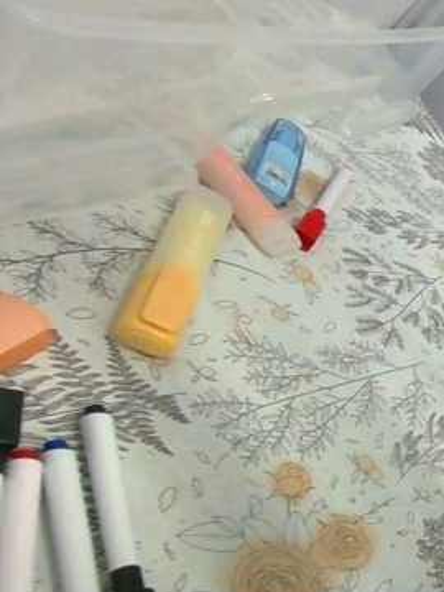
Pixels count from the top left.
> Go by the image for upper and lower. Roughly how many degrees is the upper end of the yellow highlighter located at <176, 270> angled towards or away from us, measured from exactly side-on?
50 degrees away.
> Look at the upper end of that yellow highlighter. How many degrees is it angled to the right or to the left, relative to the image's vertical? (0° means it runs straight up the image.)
25 degrees right.
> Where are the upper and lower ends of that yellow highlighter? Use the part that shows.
<214, 191> and <137, 351>
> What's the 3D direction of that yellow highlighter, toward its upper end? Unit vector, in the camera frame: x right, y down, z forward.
[0.22, -0.62, 0.76]
